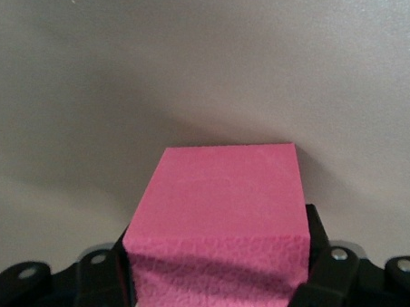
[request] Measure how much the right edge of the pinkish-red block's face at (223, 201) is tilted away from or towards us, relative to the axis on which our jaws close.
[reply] 2° towards
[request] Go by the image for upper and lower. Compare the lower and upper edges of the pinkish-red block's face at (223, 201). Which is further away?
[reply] upper
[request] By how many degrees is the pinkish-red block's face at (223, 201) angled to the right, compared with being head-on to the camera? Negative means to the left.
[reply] -7
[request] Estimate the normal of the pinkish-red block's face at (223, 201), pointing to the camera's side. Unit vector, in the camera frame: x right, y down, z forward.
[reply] x=-0.10, y=-0.85, z=-0.52
